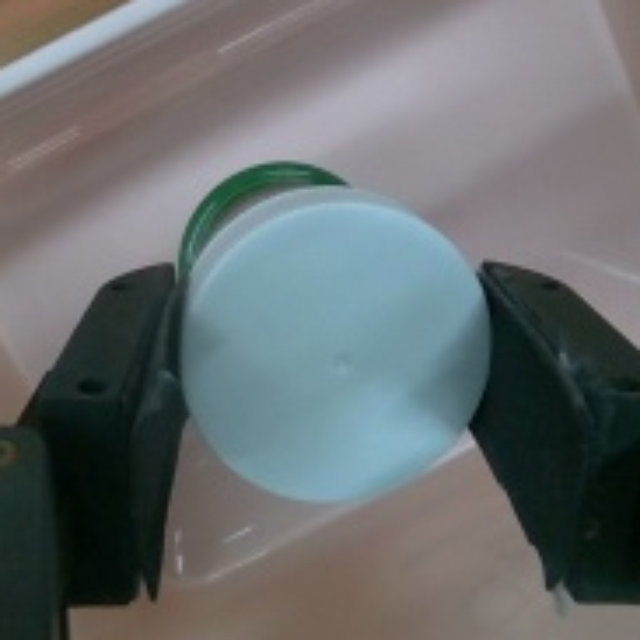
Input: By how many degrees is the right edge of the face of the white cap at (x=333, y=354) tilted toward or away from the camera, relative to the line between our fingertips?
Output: 5° away from the camera.
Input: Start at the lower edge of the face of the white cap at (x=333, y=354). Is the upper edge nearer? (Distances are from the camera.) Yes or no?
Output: Yes.
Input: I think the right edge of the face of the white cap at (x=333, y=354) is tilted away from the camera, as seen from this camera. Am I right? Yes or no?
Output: Yes.
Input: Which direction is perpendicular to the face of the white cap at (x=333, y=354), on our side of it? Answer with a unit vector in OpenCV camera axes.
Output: x=0.17, y=0.23, z=-0.96
